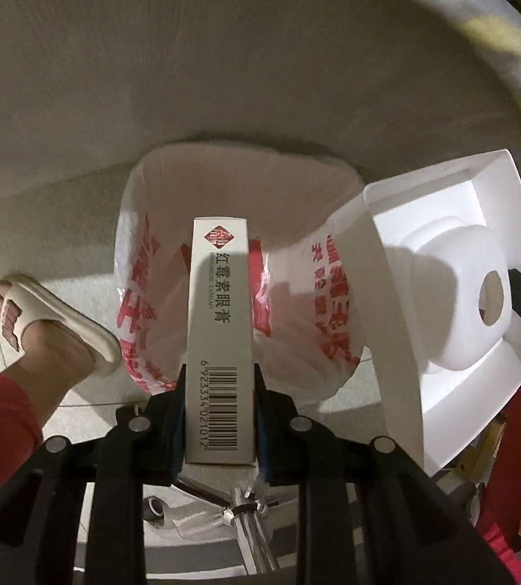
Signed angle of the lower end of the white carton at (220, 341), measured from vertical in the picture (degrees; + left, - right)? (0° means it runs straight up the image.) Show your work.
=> Ends: lower (219, 464); upper (222, 217)
Result: 1
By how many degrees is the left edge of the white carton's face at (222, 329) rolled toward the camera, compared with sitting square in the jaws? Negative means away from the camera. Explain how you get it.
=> Normal (right, down, forward): [0.15, -0.37, -0.92]
Line between the fingertips: [0.99, 0.01, 0.16]
Result: 0
